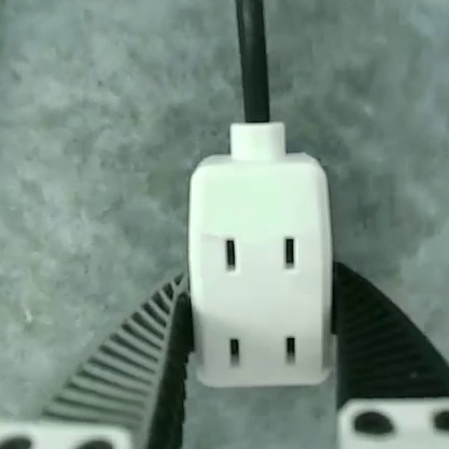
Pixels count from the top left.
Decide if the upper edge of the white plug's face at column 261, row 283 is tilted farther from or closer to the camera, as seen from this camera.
Closer.
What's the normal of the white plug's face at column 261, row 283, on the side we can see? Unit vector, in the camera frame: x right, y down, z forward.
[-0.14, 0.26, -0.96]
